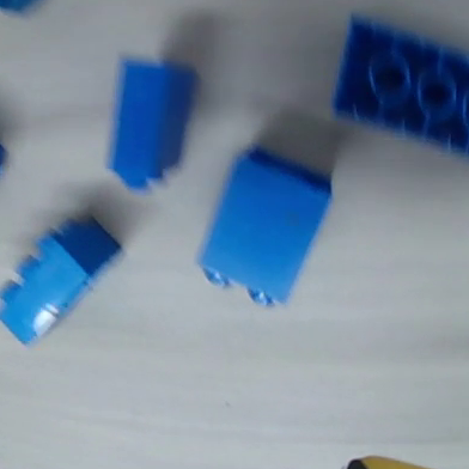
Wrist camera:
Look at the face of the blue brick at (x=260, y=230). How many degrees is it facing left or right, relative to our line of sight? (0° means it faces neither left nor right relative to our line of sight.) 8° left
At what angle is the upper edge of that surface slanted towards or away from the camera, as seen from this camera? 14° towards
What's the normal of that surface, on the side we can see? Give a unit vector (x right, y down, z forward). x=-0.18, y=0.25, z=-0.95
